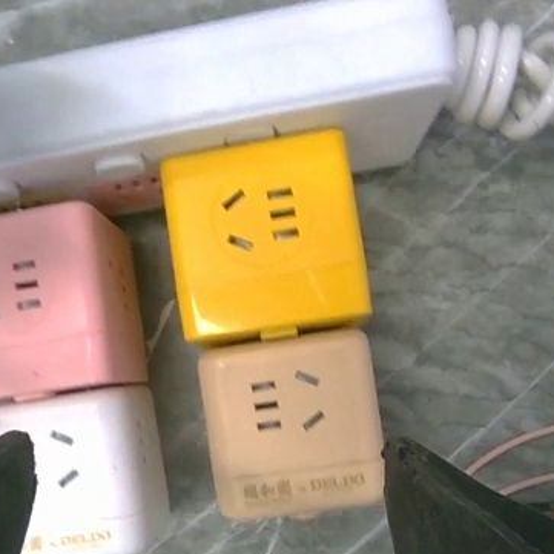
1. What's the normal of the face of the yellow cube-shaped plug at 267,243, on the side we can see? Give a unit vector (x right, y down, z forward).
x=0.00, y=-0.09, z=-1.00
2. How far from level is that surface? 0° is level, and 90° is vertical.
2°
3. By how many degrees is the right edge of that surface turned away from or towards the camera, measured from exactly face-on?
Towards by 1°
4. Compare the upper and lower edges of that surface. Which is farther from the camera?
Upper
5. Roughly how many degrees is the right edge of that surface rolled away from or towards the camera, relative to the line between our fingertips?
Towards by 3°
